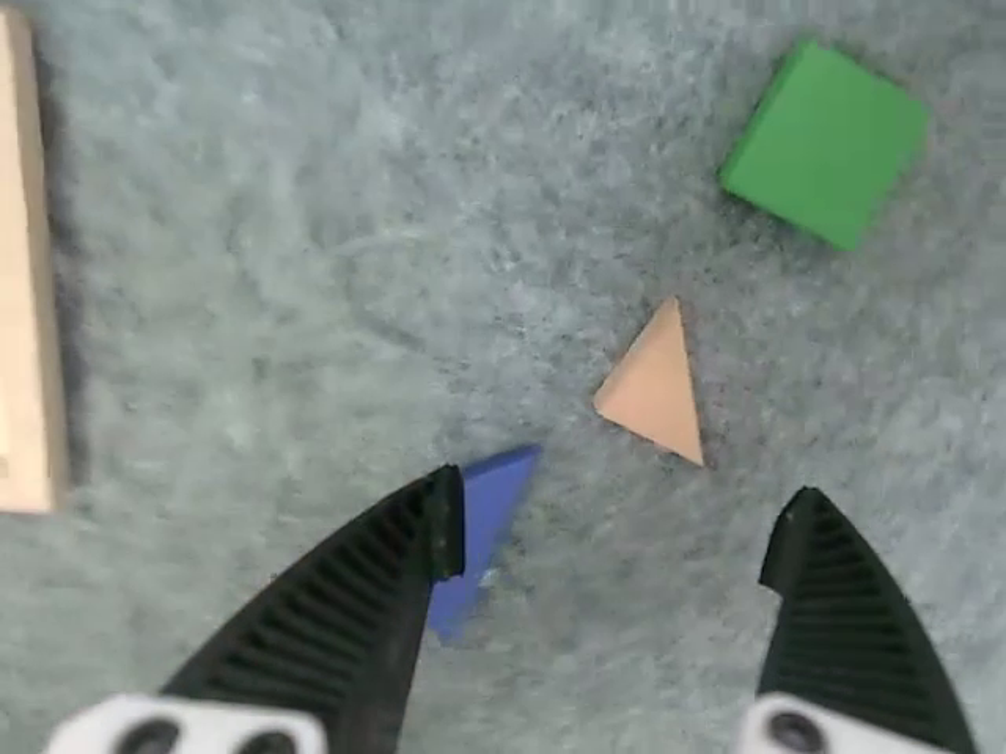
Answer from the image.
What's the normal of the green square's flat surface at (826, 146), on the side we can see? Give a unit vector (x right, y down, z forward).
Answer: x=0.03, y=0.33, z=-0.94
